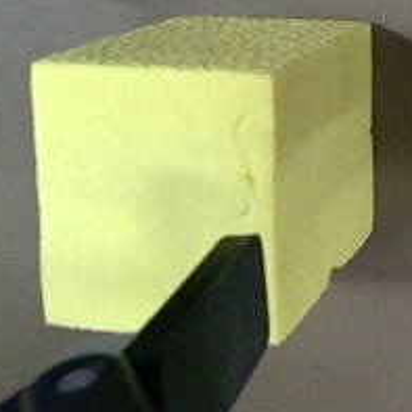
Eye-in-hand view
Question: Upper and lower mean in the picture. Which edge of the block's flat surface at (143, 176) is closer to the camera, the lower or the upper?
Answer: upper

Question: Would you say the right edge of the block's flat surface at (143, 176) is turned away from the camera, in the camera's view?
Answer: no

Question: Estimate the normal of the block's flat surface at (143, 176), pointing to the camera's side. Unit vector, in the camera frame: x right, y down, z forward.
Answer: x=-0.50, y=0.35, z=-0.80

